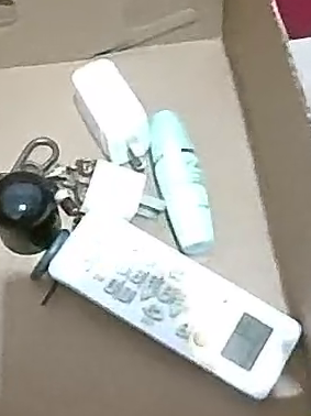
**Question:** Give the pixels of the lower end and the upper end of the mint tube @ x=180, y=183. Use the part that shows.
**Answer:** x=199, y=255 and x=159, y=110

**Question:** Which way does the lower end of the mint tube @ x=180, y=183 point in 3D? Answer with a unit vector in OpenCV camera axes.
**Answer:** x=0.23, y=0.88, z=-0.41

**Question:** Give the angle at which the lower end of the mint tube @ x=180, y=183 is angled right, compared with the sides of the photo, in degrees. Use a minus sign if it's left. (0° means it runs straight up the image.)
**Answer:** 16

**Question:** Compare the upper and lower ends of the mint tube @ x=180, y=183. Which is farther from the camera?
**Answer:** the upper end

